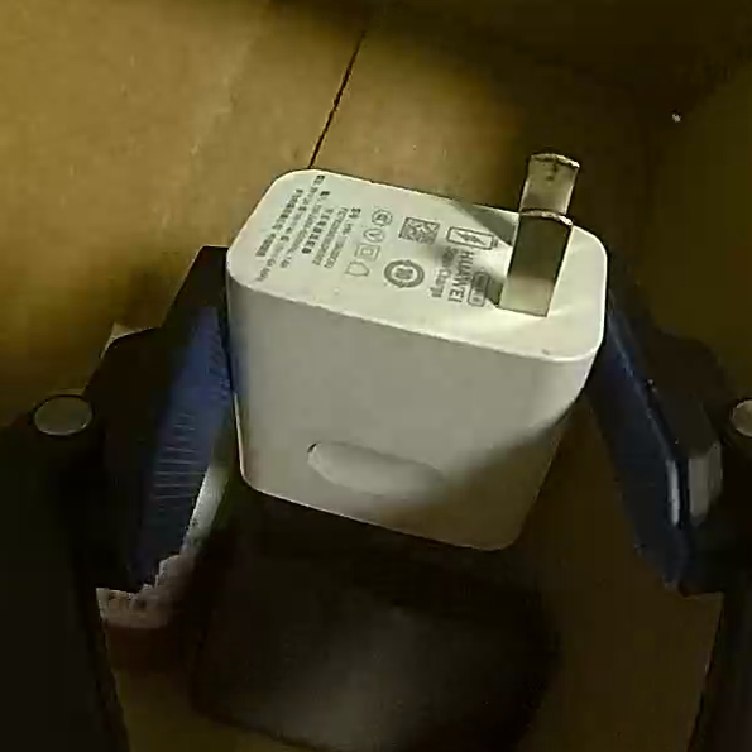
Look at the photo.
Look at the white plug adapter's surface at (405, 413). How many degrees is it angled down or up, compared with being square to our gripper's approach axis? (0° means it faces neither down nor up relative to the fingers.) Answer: Down by 11°.
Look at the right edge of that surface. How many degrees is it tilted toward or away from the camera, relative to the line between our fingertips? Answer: Toward the camera by 10°.
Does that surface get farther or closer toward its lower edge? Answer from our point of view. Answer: Farther.
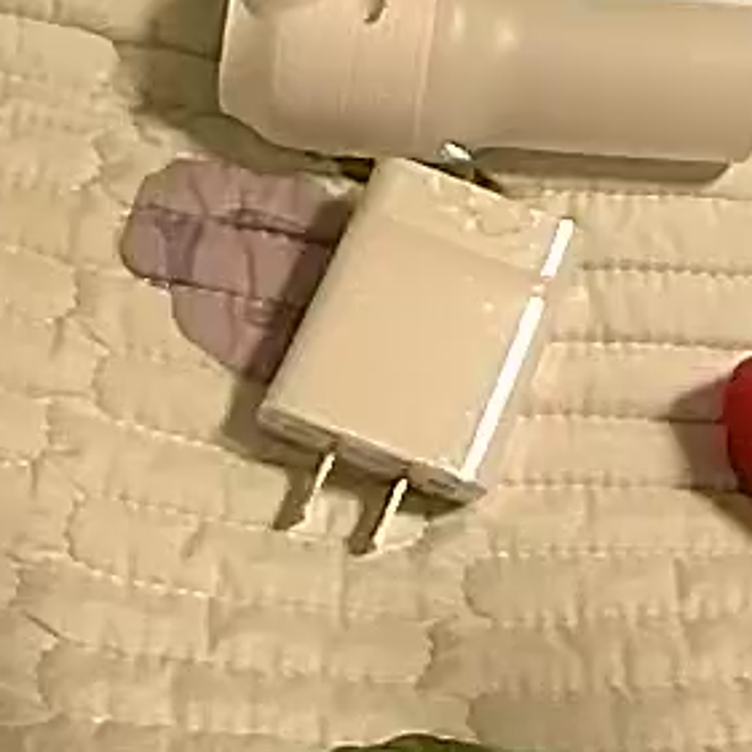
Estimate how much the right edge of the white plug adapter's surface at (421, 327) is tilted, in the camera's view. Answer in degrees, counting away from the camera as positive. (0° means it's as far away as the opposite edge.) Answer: 9
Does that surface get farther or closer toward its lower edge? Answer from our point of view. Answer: Closer.
